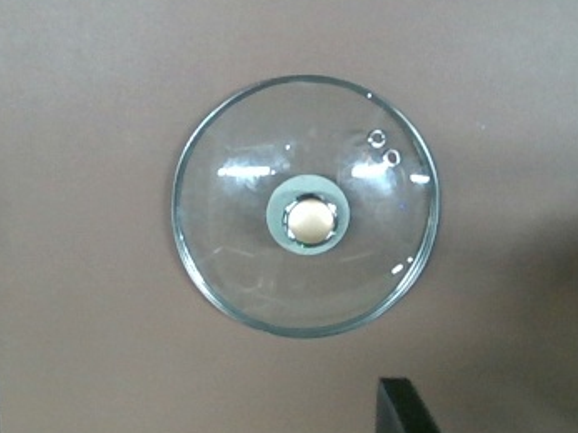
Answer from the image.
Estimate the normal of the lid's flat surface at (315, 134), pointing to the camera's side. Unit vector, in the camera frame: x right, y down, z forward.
[0.06, 0.20, -0.98]
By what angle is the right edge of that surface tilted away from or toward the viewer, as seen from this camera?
6° away
